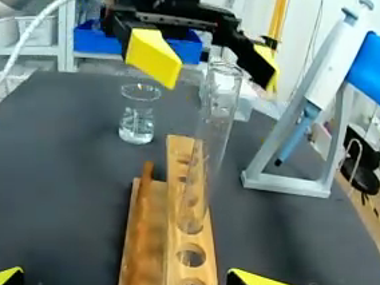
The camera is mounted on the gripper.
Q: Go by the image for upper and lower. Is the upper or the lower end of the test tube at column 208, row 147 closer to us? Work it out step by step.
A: Ends: lower column 182, row 231; upper column 229, row 62
Axis, upper to lower (right, down, forward): (-0.20, 0.85, 0.48)
Result: upper
